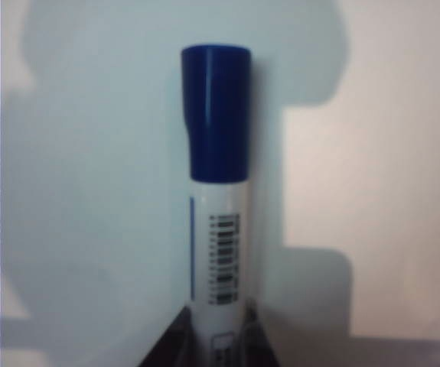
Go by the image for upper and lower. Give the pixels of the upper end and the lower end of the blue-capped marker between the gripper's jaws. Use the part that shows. (215, 44) and (219, 365)
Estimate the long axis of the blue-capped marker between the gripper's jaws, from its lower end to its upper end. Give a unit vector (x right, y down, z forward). (-0.01, -0.98, -0.20)
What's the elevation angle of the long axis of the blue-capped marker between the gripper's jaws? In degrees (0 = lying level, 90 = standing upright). 3°
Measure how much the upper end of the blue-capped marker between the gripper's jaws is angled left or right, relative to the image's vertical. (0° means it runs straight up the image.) 1° left
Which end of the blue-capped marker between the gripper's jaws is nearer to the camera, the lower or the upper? the upper end
